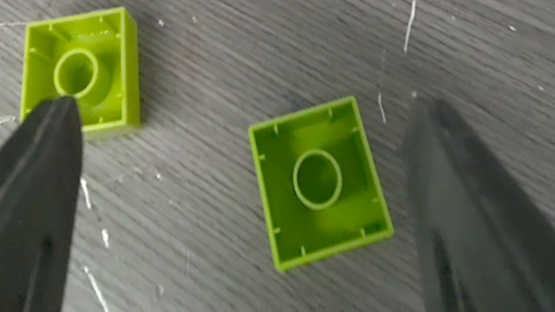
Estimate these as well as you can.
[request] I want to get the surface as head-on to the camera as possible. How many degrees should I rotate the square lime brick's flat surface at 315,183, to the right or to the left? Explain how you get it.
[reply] Normal (right, down, forward): [-0.09, -0.10, -0.99]
Result: turn it right by 2°
